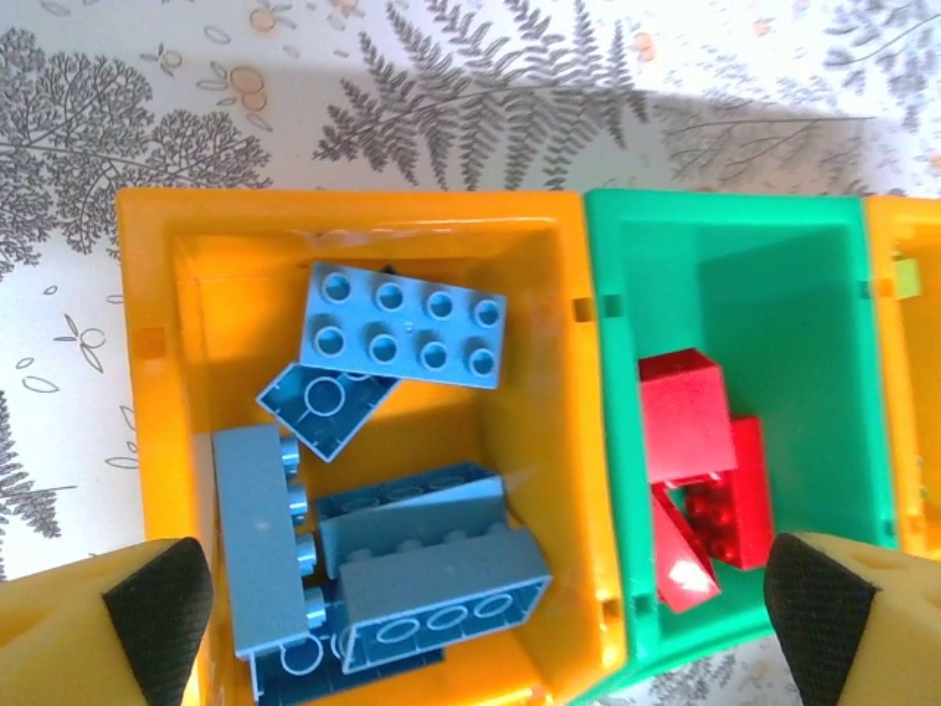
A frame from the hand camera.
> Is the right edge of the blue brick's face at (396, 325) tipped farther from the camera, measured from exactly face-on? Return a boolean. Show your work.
Normal (right, down, forward): (0.33, 0.01, -0.94)
Result: true
